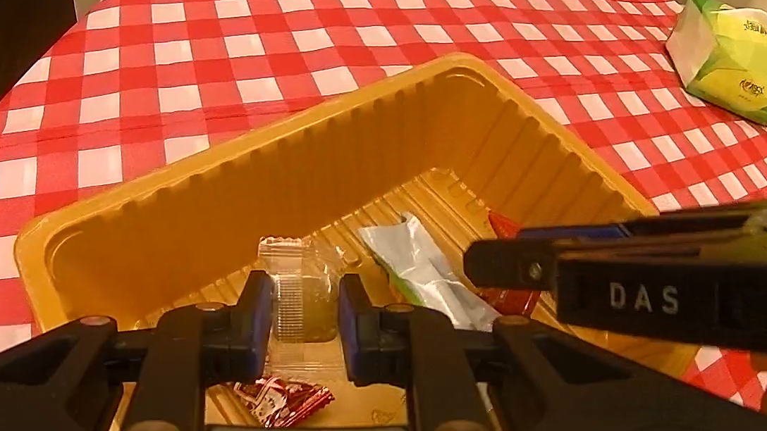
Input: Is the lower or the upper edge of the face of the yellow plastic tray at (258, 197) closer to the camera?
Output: Upper
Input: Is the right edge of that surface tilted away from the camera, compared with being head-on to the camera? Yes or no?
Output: Yes
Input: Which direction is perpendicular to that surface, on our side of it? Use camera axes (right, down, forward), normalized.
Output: [0.66, 0.48, -0.57]
